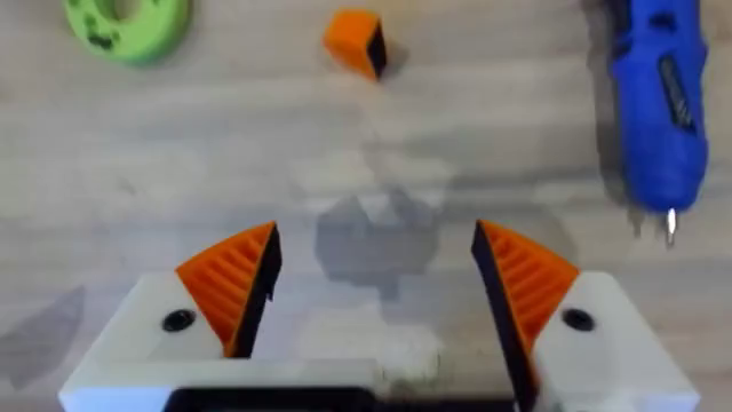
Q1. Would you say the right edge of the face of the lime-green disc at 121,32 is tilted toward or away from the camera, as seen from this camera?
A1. toward the camera

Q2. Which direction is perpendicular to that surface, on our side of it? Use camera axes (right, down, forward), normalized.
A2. (-0.11, 0.16, -0.98)

